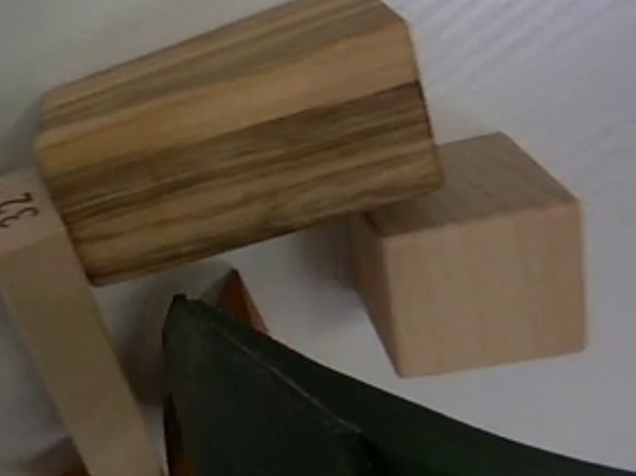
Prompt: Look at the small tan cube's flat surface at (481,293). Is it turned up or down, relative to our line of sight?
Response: down

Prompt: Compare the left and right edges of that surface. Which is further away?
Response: right

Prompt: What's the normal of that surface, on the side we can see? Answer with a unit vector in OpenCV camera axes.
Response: [0.19, 0.42, -0.89]

